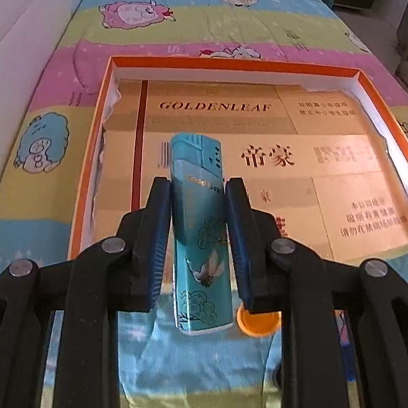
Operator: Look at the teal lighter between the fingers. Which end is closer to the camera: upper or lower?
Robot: The lower end.
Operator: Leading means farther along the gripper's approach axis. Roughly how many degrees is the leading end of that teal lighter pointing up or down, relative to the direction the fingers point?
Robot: Up by 42 degrees.
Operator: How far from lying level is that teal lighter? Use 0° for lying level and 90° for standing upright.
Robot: 14 degrees.
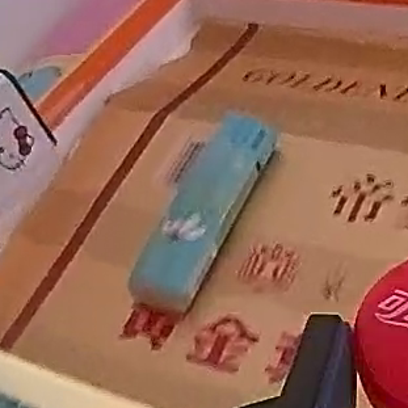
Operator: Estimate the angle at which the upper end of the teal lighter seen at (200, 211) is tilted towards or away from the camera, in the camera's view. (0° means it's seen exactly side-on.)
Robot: Away from the camera by 32 degrees.
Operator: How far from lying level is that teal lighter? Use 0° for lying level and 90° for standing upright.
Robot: 5 degrees.
